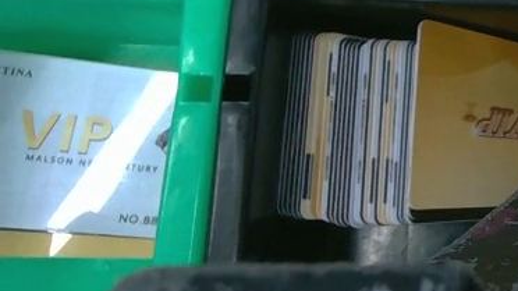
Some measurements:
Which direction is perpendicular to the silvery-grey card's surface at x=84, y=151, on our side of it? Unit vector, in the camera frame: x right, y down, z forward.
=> [-0.34, -0.01, -0.94]
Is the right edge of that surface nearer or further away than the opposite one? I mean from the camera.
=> nearer
